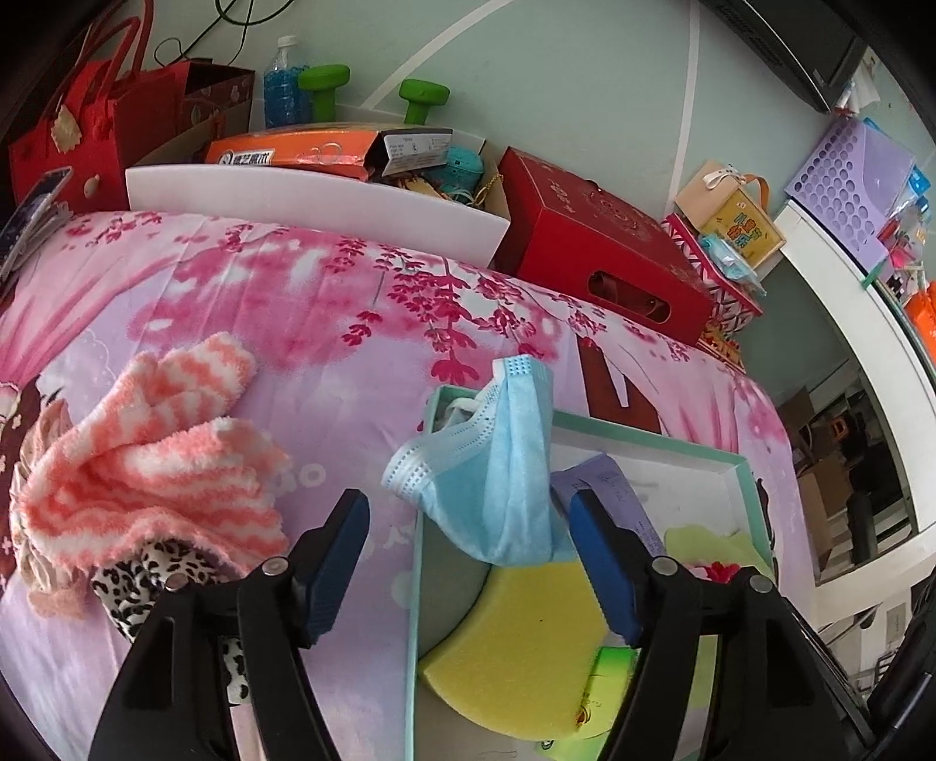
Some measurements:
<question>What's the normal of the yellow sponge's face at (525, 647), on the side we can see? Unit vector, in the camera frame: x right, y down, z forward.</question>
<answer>[0.31, -0.59, -0.75]</answer>
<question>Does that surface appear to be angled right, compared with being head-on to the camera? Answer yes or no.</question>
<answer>yes</answer>
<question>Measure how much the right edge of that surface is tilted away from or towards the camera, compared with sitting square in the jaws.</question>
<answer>17° away from the camera</answer>
